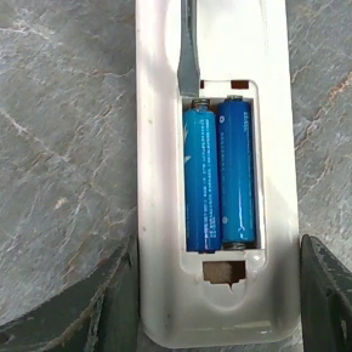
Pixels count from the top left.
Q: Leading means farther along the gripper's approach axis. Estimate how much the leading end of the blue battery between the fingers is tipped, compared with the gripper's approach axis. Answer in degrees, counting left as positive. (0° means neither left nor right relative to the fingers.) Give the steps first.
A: Ends: upper column 199, row 100; lower column 204, row 252
Axis, lower to upper (right, down, forward): [-0.02, -0.99, 0.17]
Fingers: [0.07, -0.74, 0.67]
Result: 2
